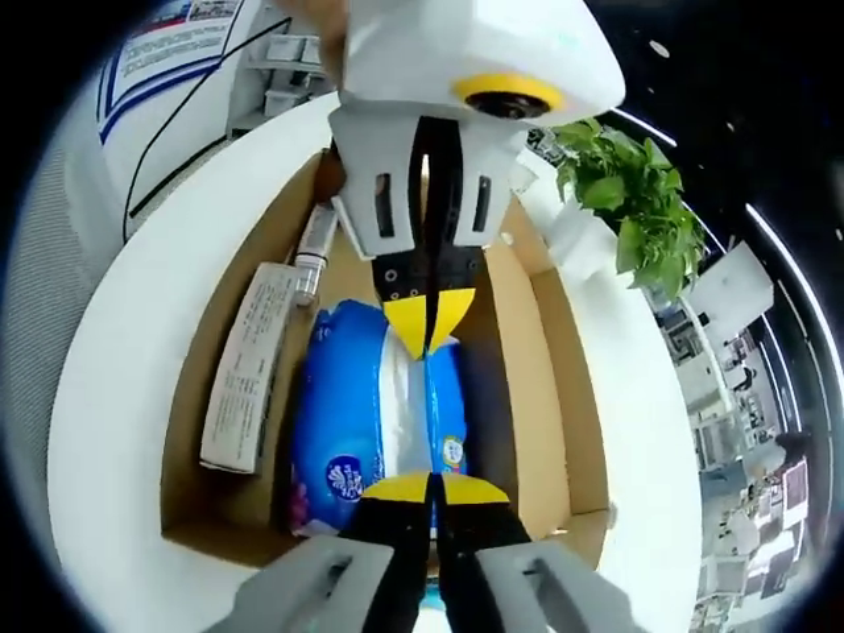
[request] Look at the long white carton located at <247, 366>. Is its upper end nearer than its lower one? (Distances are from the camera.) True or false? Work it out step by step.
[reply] Ends: upper <282, 262>; lower <230, 473>
Axis, lower to upper (right, down, forward): (-0.02, -0.81, 0.58)
Result: False
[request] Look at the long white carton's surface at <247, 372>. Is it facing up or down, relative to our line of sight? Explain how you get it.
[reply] Normal (right, down, forward): (0.46, -0.52, -0.72)
Result: Up
